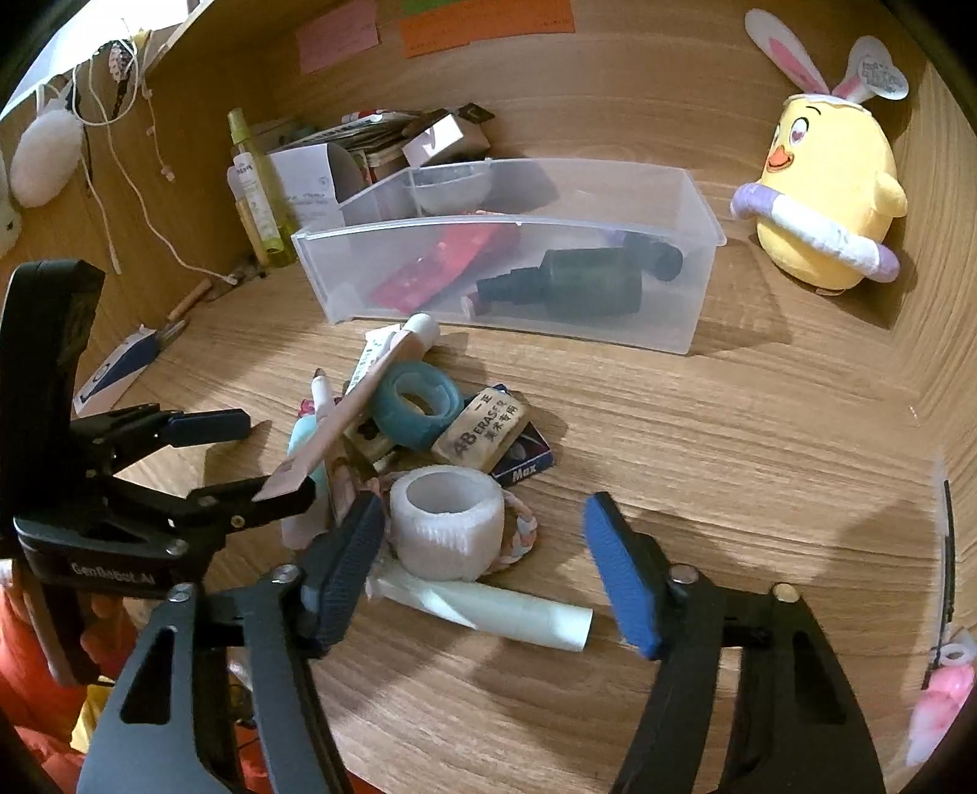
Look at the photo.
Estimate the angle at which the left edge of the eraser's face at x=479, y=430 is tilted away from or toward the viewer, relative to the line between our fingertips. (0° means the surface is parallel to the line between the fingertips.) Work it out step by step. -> Normal (right, down, forward): [-0.12, -0.66, -0.74]
Line between the fingertips: [1.00, 0.00, 0.02]
Result: away by 8 degrees
